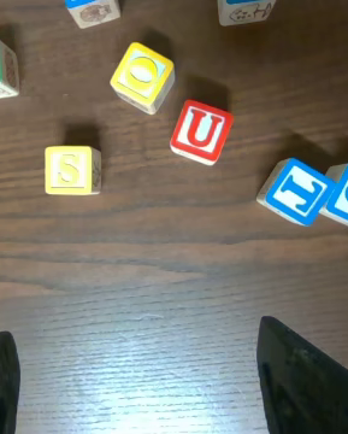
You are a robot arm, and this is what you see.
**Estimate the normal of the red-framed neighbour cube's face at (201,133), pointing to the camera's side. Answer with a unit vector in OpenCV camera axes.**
(-0.02, 0.05, -1.00)

